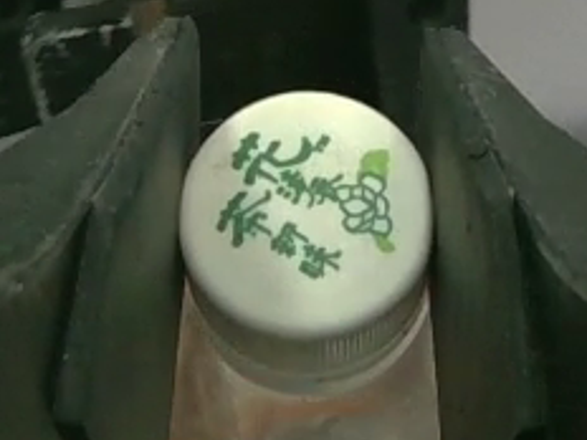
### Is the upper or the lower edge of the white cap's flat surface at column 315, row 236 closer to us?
The lower edge.

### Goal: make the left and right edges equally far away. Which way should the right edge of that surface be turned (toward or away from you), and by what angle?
Turn it 2° away from me.

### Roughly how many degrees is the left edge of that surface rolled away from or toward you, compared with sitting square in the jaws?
1° away from me.

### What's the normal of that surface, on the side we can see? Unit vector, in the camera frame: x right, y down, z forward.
x=-0.05, y=-0.32, z=-0.95

